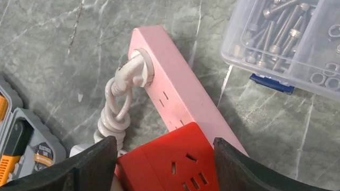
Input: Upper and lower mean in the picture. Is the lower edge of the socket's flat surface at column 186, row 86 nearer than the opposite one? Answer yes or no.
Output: Yes.
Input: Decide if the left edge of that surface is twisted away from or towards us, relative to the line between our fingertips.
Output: Towards.
